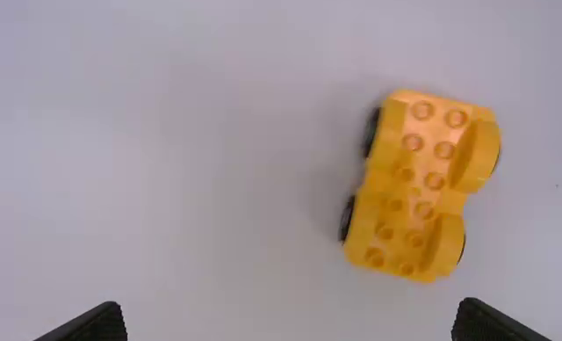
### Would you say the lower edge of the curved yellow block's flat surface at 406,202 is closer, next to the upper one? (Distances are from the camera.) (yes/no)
No.

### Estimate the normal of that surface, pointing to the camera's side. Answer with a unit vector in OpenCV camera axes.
x=-0.15, y=0.13, z=-0.98

